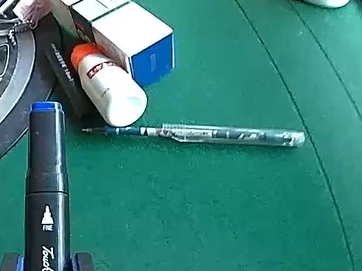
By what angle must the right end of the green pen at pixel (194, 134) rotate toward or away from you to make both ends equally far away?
turn it toward me by 4 degrees

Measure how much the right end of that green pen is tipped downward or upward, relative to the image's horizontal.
downward by 3 degrees

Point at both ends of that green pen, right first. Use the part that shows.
(305, 141) and (82, 130)

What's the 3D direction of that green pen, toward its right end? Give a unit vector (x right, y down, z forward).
x=1.00, y=0.04, z=0.03

